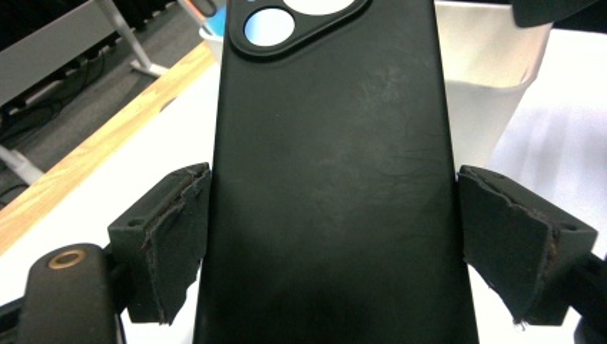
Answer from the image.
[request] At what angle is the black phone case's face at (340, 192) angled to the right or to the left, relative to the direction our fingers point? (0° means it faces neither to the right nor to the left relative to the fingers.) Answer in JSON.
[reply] {"direction": "left", "degrees": 4}
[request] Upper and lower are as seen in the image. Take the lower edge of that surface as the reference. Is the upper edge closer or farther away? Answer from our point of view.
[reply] Farther away
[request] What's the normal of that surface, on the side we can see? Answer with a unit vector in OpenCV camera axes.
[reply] (-0.06, -0.25, -0.97)
